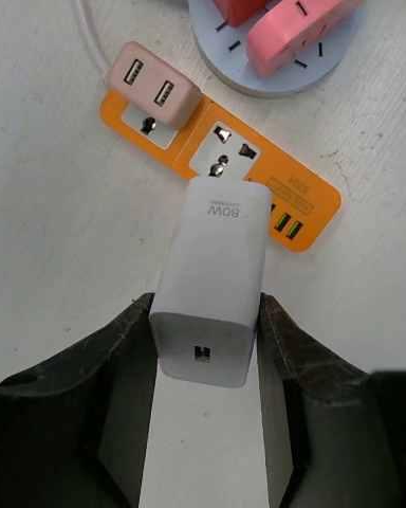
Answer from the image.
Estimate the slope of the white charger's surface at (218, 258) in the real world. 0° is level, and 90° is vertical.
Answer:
51°
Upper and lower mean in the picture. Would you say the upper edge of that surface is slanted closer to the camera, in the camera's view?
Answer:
No
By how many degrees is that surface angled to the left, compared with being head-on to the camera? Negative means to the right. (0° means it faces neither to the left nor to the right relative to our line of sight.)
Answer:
-2
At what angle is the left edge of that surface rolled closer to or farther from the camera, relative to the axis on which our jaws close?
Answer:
Closer by 3°
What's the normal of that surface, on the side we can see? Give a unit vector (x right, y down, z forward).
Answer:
[0.00, -0.57, -0.82]
